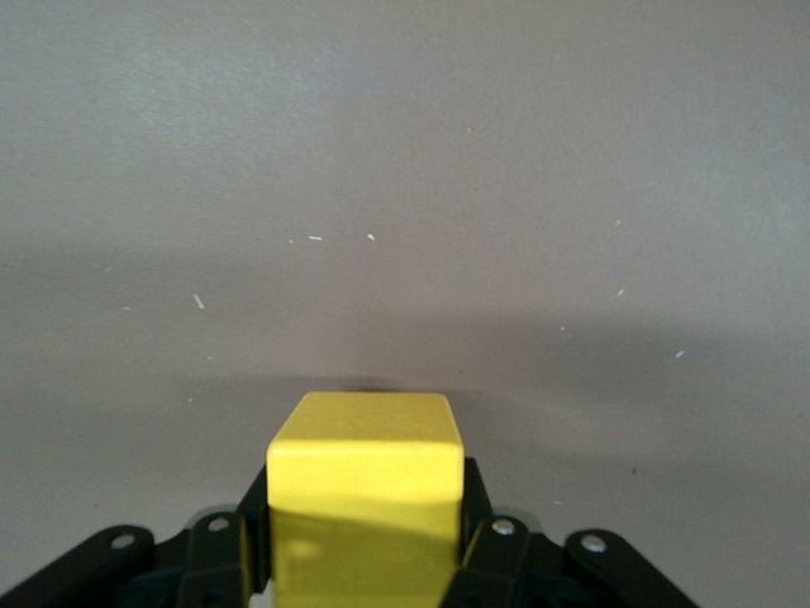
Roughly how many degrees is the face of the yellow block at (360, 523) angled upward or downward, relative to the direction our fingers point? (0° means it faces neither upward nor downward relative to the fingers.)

2° upward

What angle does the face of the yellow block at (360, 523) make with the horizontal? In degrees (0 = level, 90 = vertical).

5°

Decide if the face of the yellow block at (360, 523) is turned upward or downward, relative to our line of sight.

downward

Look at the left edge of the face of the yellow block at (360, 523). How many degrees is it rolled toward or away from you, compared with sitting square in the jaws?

1° away from me

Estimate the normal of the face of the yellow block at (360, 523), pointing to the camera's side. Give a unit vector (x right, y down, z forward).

(-0.01, 0.08, -1.00)

